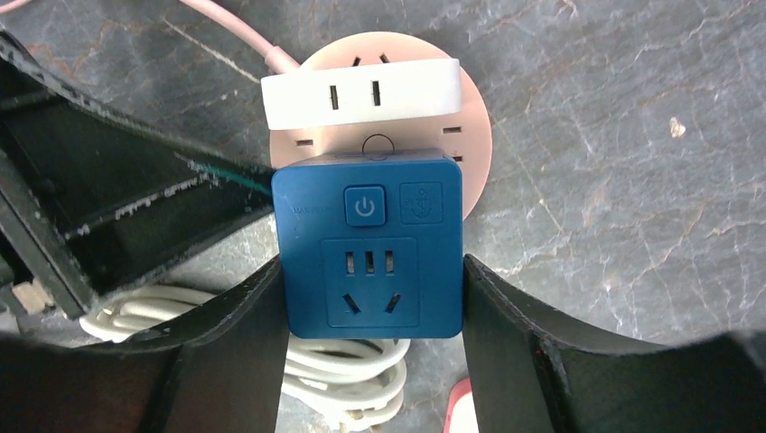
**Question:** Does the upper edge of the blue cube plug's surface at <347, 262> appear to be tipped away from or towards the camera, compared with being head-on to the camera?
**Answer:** towards the camera

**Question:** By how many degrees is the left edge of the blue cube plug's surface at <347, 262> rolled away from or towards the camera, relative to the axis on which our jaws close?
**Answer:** away from the camera by 4 deg

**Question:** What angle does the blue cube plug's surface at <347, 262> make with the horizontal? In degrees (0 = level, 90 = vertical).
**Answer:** 1 deg

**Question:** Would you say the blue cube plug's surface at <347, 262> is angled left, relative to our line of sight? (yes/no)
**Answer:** yes

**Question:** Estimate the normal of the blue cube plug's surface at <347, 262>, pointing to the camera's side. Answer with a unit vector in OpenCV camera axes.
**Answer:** [-0.07, 0.20, -0.98]

